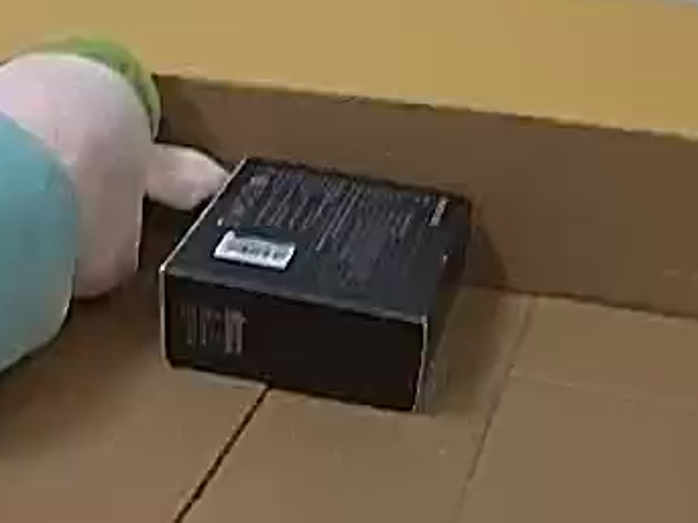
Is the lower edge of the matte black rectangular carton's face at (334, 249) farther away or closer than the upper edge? closer
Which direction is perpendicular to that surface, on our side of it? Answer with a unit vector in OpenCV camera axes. (0.05, -0.85, -0.53)
